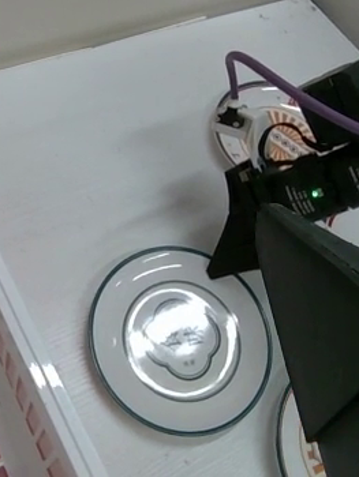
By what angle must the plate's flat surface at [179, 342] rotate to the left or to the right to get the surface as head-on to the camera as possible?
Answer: Turn it left by 15 deg.
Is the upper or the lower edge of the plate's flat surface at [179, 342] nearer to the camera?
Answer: Lower.
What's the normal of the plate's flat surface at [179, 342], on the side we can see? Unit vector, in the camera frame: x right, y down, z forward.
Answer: (0.25, -0.43, -0.87)
